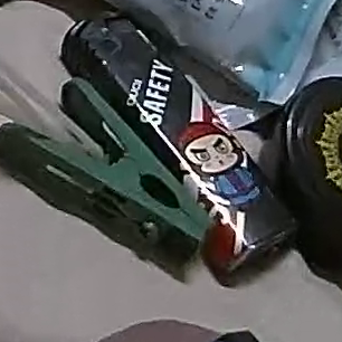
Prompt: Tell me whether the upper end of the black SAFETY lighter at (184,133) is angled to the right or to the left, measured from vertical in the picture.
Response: Left

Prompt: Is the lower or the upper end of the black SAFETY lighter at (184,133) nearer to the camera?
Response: Lower

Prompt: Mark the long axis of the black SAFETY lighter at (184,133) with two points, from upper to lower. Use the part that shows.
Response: (87,14) and (274,255)

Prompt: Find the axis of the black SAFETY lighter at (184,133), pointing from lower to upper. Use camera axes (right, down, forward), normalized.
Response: [-0.56, -0.74, 0.38]

